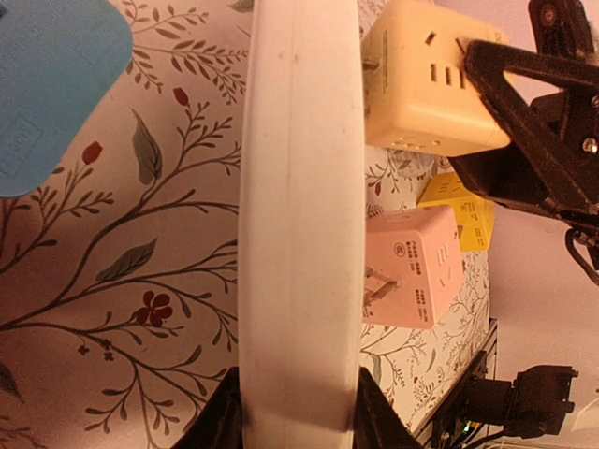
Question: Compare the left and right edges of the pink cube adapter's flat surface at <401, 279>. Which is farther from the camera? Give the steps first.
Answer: Normal (right, down, forward): (-0.66, 0.26, -0.70)
Result: Left.

